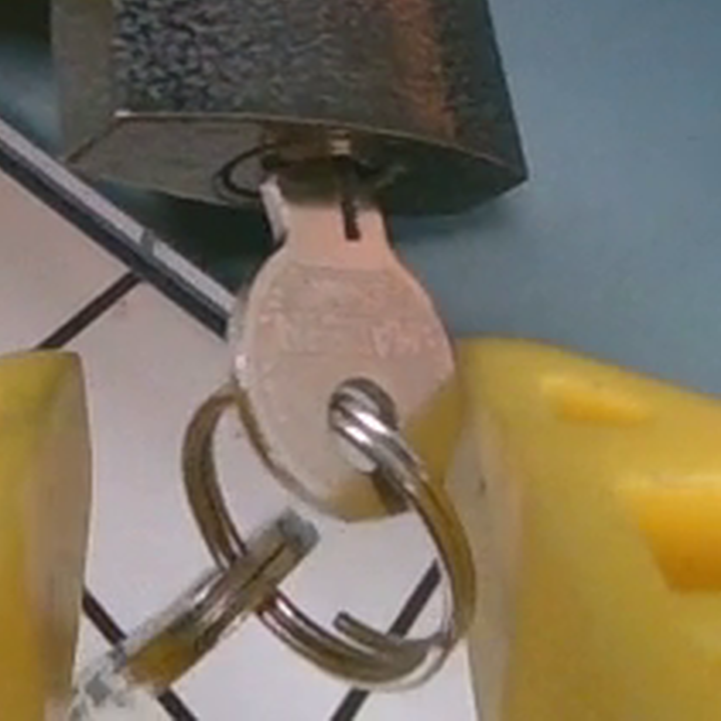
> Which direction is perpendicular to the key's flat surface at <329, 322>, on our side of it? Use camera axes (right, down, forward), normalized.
[0.46, 0.05, -0.89]
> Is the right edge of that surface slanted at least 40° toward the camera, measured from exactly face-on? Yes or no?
No
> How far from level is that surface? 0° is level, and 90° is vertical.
31°
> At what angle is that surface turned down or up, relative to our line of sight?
2° down
